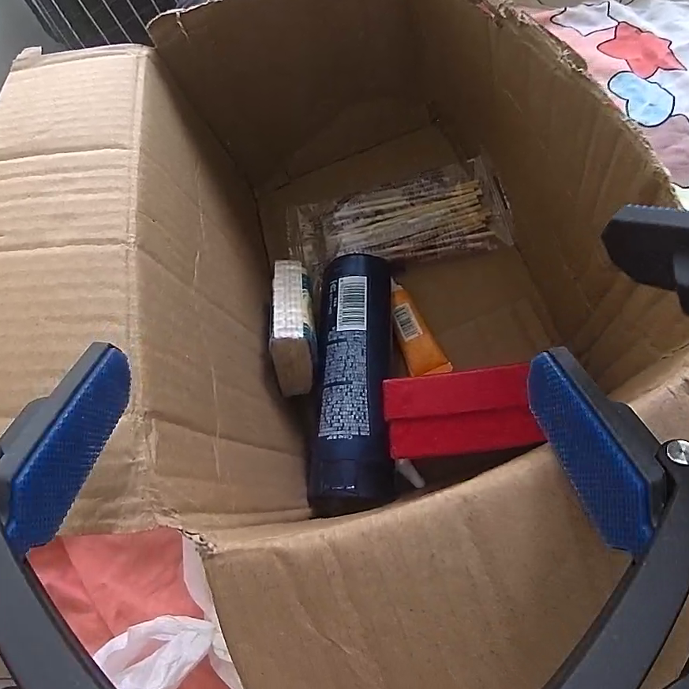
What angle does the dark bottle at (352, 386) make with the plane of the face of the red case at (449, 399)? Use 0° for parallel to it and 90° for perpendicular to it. 18 deg
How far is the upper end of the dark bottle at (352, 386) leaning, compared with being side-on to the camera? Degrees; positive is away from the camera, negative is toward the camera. 18
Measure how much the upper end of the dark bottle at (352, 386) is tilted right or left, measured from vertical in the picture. 2 deg right
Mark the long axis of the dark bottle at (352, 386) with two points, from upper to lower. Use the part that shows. (354, 253) and (347, 517)
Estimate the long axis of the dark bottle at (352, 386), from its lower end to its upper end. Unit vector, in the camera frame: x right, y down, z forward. (0.03, -0.93, 0.37)
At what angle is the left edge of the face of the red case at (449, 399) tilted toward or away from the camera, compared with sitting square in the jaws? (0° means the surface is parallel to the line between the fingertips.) 18 deg away from the camera
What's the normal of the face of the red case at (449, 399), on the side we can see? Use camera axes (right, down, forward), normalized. (-0.26, -0.06, -0.96)
